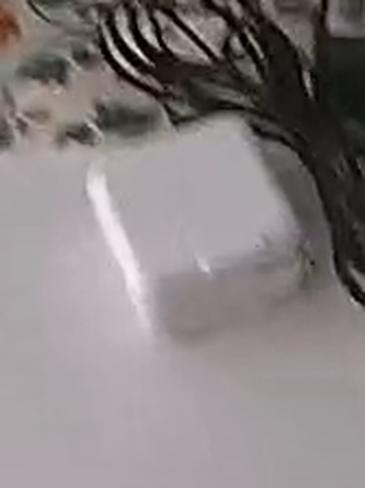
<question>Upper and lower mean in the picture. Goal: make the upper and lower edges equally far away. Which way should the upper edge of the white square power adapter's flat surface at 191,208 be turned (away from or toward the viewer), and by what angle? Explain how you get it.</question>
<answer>Normal (right, down, forward): [-0.14, -0.51, -0.85]
Result: Turn it 33° toward the viewer.</answer>
